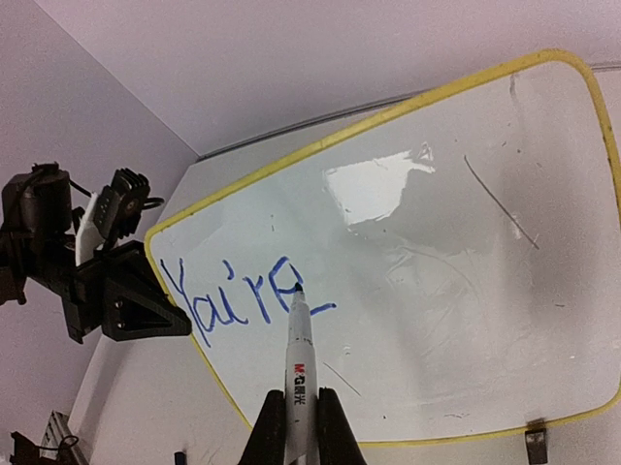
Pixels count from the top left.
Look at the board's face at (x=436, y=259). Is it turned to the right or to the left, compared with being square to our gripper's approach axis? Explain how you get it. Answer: Normal (right, down, forward): x=-0.36, y=0.31, z=-0.88
Fingers: x=-0.02, y=-0.44, z=0.90
Result: Left.
